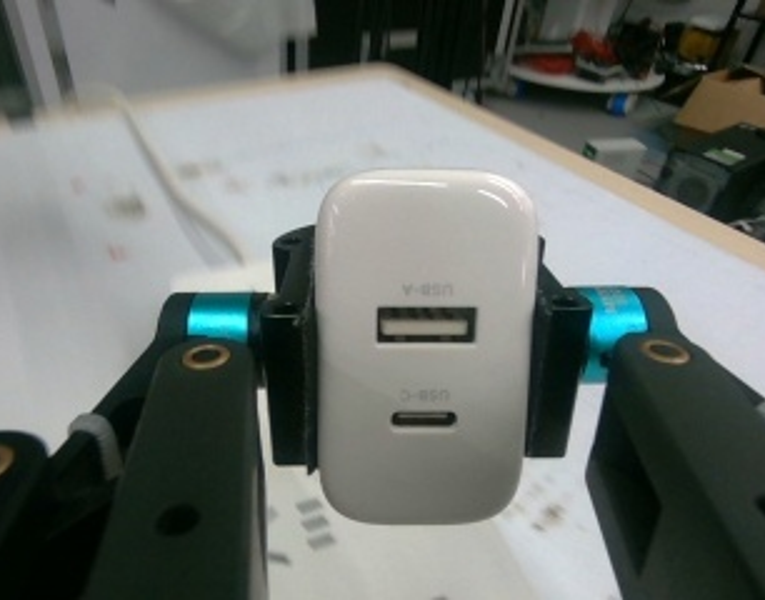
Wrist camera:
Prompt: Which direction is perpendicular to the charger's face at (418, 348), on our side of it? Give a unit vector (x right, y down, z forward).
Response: [0.02, 0.13, -0.99]

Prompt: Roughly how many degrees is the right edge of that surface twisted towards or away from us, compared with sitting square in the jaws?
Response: Towards us by 2°.

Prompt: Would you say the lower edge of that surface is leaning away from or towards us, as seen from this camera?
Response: Away from us.

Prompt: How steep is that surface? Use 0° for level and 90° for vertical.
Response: 59°.

